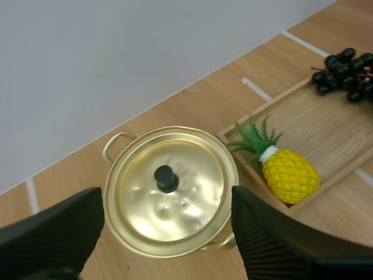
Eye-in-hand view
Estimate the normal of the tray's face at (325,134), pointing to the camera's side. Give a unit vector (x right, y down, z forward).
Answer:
[-0.18, -0.52, -0.83]
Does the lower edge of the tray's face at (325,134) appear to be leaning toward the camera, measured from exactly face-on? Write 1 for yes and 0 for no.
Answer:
1
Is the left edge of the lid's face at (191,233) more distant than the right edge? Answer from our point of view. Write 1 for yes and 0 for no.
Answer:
1
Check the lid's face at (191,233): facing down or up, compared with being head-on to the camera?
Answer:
up
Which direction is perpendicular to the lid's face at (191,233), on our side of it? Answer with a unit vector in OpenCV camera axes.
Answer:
[-0.20, -0.51, -0.84]
